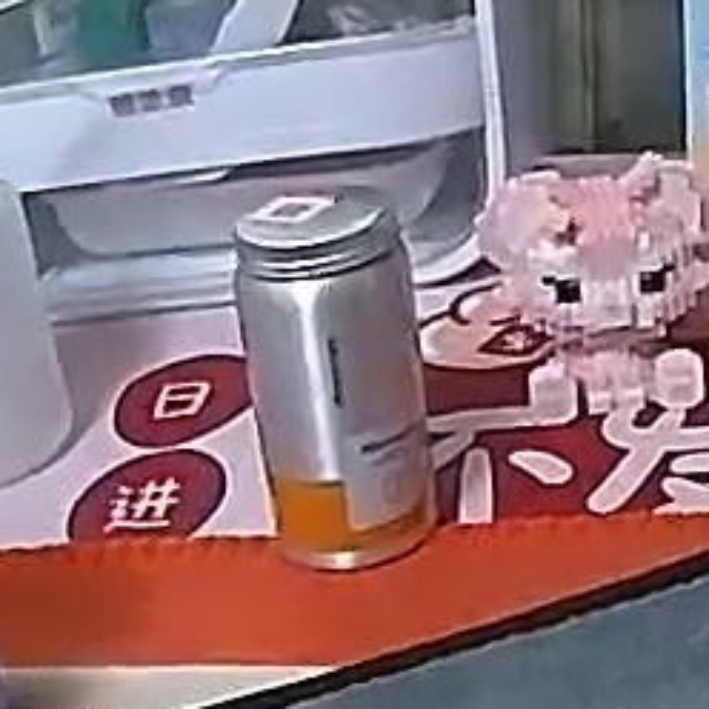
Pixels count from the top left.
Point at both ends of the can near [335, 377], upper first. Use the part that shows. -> [305, 190] and [368, 565]
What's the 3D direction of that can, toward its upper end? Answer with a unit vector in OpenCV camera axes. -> x=-0.16, y=-0.92, z=-0.37
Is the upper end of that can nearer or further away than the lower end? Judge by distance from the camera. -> Nearer
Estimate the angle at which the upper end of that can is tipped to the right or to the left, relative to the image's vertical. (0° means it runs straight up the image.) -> Left by 10°
